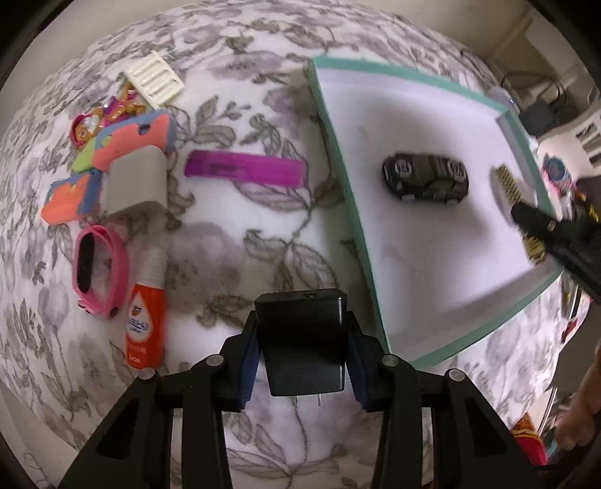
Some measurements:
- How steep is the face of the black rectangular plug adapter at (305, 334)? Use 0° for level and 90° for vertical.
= 4 degrees.
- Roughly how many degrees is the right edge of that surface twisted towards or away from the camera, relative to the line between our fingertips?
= 1 degree away.
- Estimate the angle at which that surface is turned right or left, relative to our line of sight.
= 3 degrees right.
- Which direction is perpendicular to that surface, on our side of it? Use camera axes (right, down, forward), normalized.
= x=0.03, y=-0.21, z=-0.98
